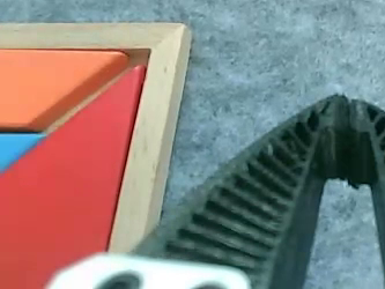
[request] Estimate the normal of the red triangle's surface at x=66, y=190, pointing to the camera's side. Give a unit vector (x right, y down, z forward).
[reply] x=-0.31, y=-0.21, z=-0.93
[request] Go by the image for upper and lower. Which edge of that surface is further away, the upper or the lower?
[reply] Upper.
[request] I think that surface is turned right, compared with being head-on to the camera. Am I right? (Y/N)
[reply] N
